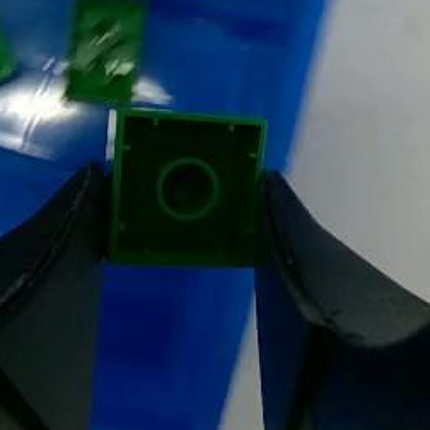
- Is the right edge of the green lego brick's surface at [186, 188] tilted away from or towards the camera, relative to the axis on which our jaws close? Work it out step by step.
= Normal (right, down, forward): x=0.15, y=0.14, z=-0.98
Line between the fingertips: x=1.00, y=0.01, z=0.00
Result: Away from the camera.
